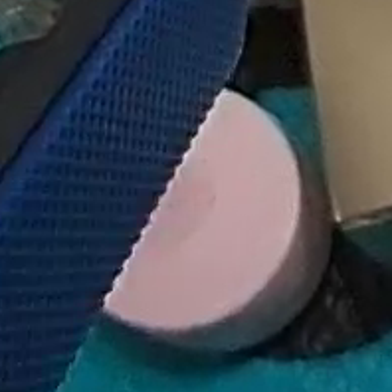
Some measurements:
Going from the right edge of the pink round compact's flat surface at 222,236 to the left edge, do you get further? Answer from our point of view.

Yep.

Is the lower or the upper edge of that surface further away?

The upper edge.

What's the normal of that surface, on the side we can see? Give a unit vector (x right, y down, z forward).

(-0.47, -0.29, -0.83)

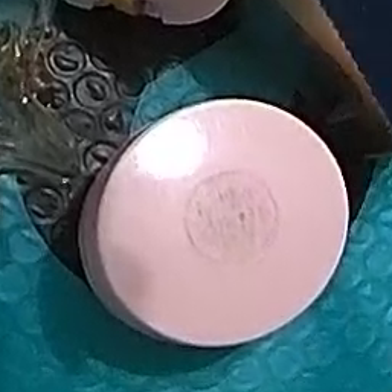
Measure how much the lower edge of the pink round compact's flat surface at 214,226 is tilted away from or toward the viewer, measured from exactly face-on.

Toward the viewer by 1°.

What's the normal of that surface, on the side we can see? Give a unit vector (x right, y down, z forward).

(0.35, -0.05, -0.94)

